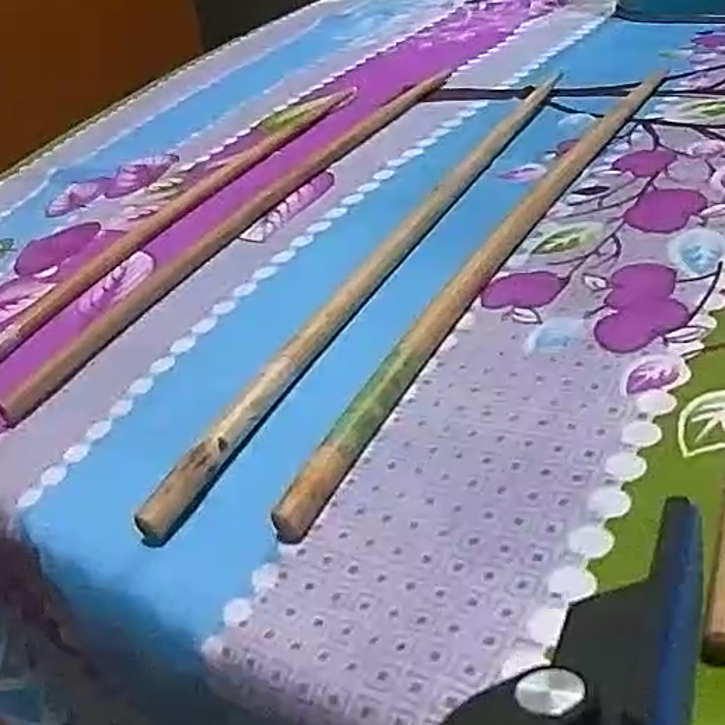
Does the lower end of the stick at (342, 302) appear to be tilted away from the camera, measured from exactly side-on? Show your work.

Ends: lower (146, 540); upper (562, 81)
Axis, upper to lower (right, down, forward): (-0.49, 0.60, -0.63)
Result: No.

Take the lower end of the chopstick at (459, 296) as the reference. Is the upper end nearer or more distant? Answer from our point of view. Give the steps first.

Ends: upper (661, 68); lower (275, 535)
Axis, lower to upper (right, down, forward): (0.53, -0.61, 0.59)
Result: More distant.

